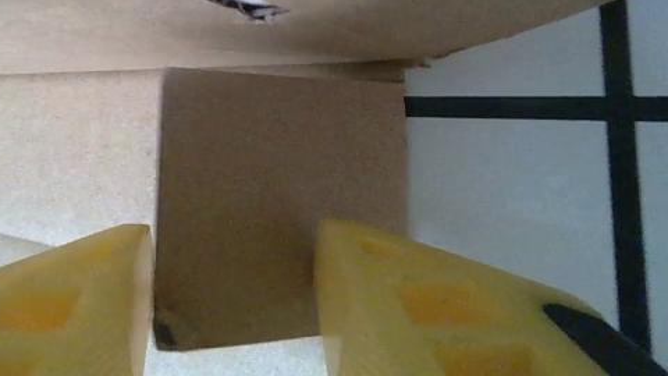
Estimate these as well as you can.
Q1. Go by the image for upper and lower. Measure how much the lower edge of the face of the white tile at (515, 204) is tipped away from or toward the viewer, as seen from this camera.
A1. 6° away from the viewer

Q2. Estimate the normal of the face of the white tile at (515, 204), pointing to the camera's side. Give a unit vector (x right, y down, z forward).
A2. x=-0.40, y=0.07, z=-0.91

